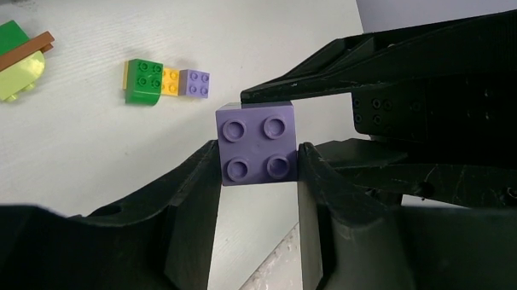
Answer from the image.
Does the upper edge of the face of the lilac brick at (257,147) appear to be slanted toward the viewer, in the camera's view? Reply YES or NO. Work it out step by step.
Normal (right, down, forward): [0.04, 0.17, -0.98]
Result: YES

